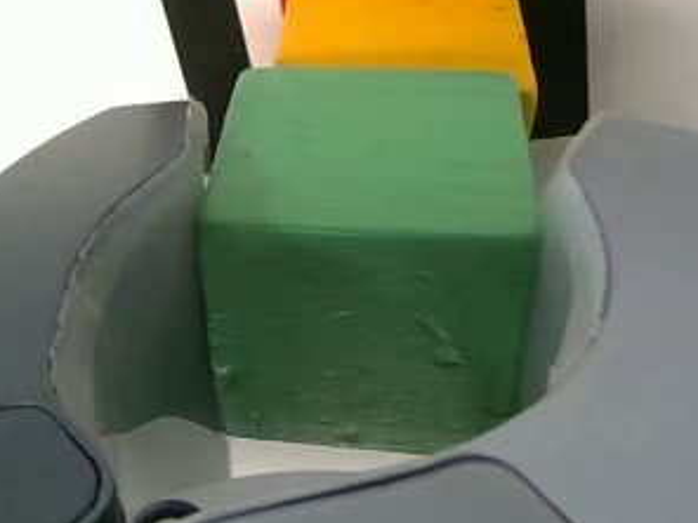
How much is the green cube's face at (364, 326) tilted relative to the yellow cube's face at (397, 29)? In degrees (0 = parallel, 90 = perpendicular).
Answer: 77°
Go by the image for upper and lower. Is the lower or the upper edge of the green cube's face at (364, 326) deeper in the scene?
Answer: the lower edge
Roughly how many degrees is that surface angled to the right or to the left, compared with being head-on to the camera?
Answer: to the left by 5°
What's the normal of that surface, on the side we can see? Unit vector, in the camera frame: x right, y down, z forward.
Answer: (-0.08, 0.53, -0.84)
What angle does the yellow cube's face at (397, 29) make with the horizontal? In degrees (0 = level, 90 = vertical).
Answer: 84°
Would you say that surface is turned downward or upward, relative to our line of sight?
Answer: upward
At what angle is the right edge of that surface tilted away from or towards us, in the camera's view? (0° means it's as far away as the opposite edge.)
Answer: away from us by 3°
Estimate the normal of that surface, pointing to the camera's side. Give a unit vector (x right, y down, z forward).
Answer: (0.01, -0.71, -0.70)
